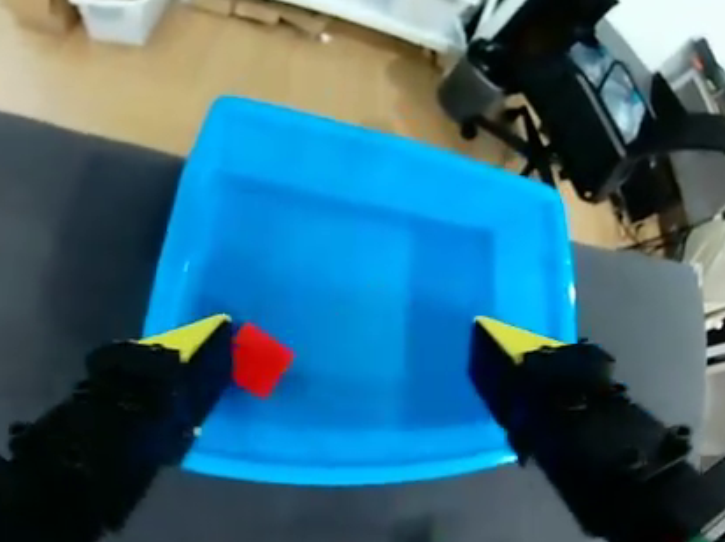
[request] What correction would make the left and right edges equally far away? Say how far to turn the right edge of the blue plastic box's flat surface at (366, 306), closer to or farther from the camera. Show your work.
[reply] Normal (right, down, forward): (0.37, -0.17, -0.91)
Result: Turn it closer to the camera by 22 degrees.
